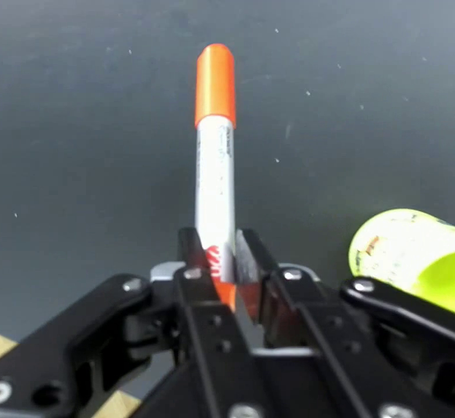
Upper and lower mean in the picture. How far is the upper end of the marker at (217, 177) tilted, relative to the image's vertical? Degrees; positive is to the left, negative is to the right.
1
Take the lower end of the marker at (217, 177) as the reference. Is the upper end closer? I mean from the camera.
No.
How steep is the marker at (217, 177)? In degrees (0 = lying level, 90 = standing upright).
38 degrees.
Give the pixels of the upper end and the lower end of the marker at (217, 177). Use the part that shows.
(214, 44) and (219, 305)
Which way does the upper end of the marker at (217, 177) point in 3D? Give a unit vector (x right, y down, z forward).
x=-0.03, y=-0.92, z=0.39
